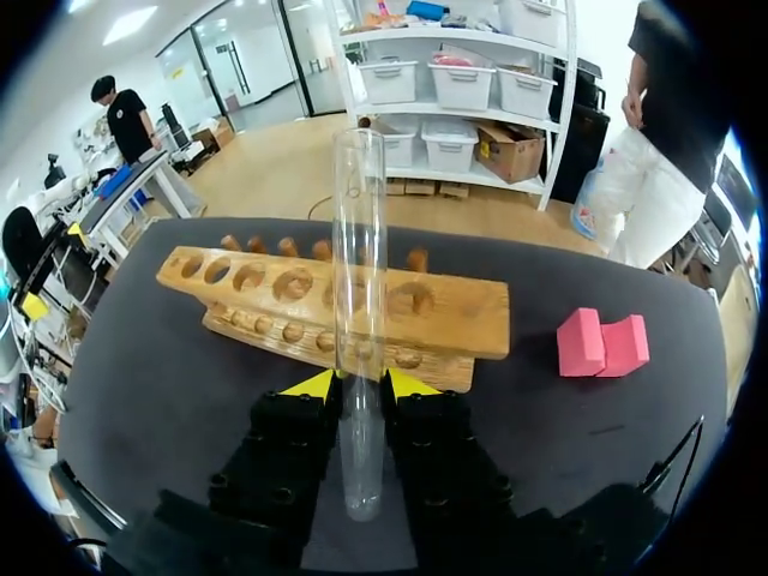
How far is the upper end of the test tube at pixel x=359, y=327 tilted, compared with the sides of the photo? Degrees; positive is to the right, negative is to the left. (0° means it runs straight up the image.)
-1
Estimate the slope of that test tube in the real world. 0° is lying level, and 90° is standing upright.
31 deg
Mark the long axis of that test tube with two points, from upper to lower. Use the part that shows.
x=359, y=128 and x=364, y=521
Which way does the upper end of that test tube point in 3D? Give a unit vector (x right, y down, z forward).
x=-0.02, y=-1.00, z=0.05
